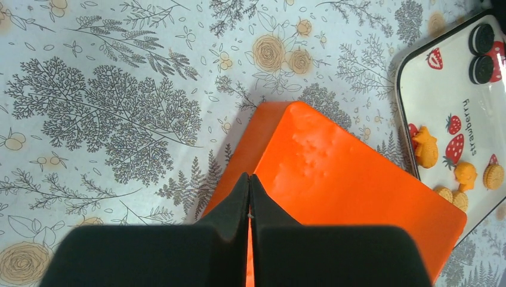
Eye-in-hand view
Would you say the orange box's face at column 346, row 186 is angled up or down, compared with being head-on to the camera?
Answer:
Down.
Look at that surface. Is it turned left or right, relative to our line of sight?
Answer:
Right.
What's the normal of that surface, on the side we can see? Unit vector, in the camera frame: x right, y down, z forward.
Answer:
x=0.35, y=0.15, z=-0.93
